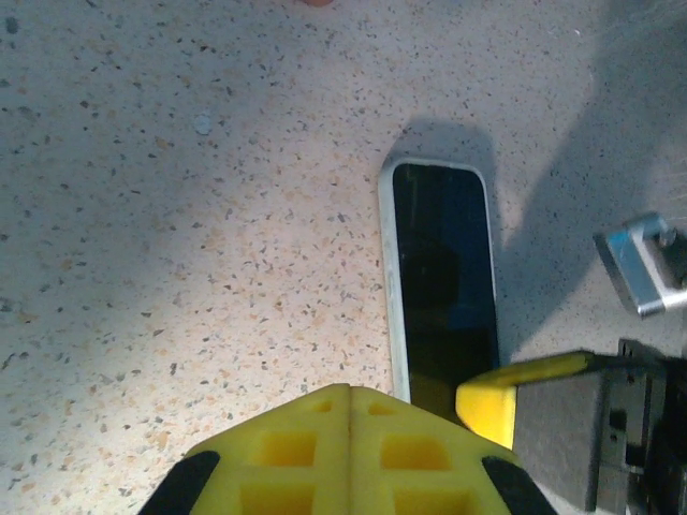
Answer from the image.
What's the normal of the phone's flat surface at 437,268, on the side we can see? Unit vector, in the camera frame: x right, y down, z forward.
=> x=0.52, y=-0.03, z=-0.85
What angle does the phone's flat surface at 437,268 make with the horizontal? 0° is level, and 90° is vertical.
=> 4 degrees
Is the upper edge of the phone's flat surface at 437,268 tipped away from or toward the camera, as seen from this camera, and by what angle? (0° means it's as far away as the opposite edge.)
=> 1 degree away
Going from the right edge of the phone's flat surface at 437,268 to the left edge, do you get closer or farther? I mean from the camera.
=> Closer
